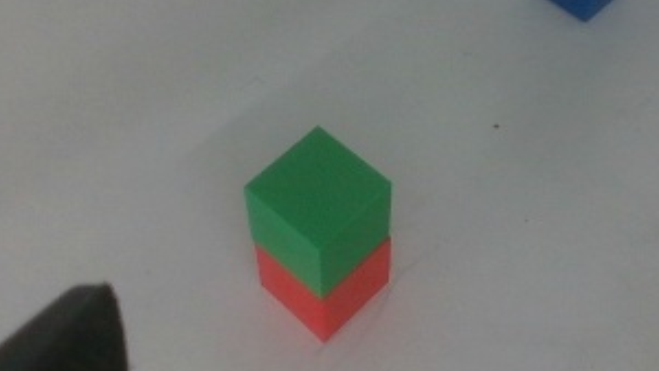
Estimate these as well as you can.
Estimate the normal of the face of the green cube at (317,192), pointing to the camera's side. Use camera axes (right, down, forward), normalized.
x=0.01, y=-0.43, z=-0.90
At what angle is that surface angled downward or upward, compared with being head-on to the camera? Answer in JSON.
{"direction": "up", "degrees": 25}
